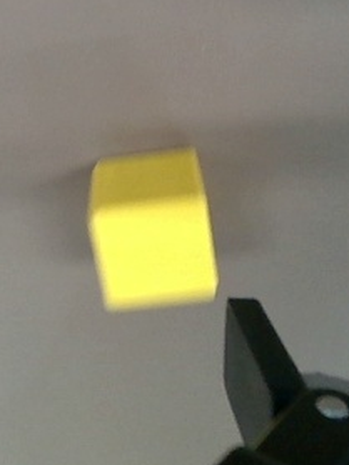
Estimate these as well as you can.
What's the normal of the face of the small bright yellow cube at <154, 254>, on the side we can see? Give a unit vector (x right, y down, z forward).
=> x=0.07, y=0.53, z=-0.84
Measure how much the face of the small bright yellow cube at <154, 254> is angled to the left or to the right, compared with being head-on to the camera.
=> 3 deg right
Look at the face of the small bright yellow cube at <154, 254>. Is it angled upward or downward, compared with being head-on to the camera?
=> down
